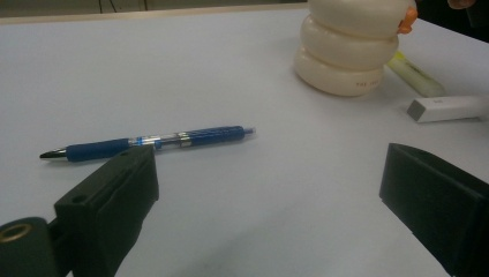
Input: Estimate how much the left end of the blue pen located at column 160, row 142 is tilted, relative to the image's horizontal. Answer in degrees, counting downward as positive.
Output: 7
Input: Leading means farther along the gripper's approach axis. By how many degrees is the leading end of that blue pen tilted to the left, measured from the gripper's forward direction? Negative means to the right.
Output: -71
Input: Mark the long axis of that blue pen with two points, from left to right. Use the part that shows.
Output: column 39, row 156 and column 254, row 131
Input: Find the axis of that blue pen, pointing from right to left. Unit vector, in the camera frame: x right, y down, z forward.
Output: [-0.95, 0.12, -0.30]
